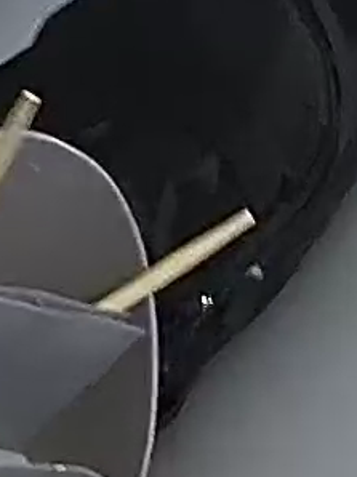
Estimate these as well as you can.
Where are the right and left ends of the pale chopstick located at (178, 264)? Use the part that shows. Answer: (253, 214) and (101, 313)
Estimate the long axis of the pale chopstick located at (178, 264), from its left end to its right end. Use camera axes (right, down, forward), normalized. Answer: (0.85, -0.53, 0.05)
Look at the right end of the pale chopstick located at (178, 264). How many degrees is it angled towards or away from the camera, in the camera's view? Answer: away by 2°
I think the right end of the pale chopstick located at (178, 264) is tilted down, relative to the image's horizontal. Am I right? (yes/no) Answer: no
